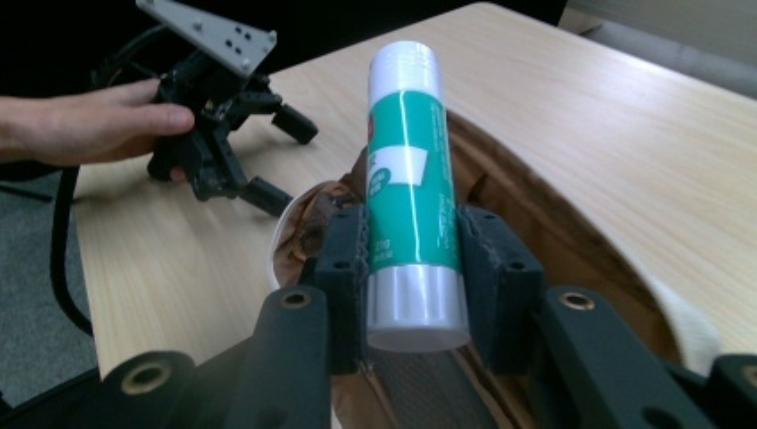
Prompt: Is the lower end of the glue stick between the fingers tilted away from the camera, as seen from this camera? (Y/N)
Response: N

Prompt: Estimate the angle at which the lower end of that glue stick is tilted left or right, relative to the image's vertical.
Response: right by 2 deg

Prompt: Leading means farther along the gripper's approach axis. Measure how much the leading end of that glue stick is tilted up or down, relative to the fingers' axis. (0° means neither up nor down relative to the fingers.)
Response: up by 40 deg

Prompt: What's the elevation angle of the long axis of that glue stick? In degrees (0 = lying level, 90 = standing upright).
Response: 10 deg

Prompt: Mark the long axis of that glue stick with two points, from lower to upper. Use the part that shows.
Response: column 417, row 351 and column 405, row 41

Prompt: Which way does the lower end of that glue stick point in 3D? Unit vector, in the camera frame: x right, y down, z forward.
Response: x=-0.01, y=0.85, z=-0.53

